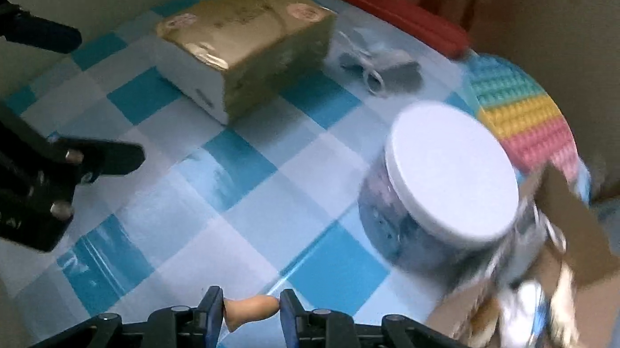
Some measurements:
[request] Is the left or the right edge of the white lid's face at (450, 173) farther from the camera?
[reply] the right edge
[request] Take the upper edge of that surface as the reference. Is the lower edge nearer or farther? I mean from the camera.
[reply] nearer
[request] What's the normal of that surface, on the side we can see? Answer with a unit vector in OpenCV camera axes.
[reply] [0.15, -0.50, -0.85]
